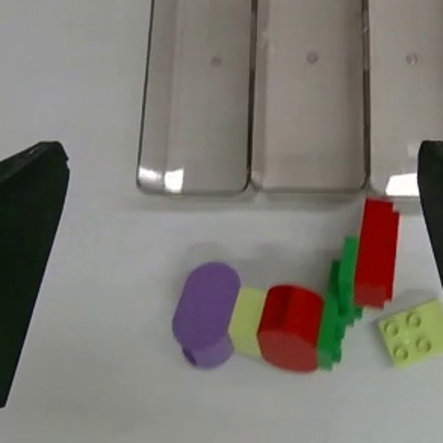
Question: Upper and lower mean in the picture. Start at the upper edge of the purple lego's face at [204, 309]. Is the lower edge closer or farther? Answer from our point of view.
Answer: Closer

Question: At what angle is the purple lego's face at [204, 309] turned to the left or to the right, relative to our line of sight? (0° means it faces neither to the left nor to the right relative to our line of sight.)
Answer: 12° to the left

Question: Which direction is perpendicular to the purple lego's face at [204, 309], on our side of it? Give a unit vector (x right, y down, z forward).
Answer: [-0.17, -0.53, -0.83]

